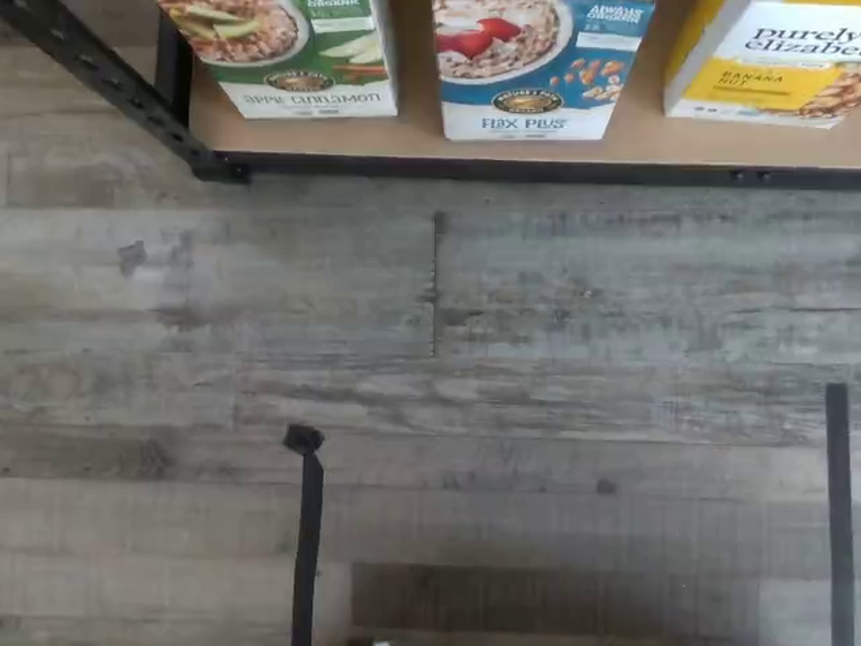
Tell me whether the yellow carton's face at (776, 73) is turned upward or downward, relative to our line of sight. down
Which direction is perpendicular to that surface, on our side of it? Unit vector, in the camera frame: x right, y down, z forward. x=-0.08, y=0.99, z=-0.08
